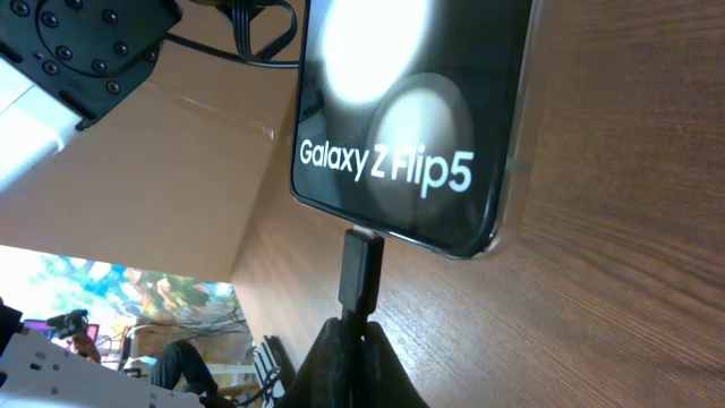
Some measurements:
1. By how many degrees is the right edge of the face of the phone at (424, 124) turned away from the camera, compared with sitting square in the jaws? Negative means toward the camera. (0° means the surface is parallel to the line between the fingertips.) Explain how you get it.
Normal (right, down, forward): x=-0.75, y=-0.02, z=-0.66
Line between the fingertips: x=1.00, y=0.01, z=0.00
Result: -49
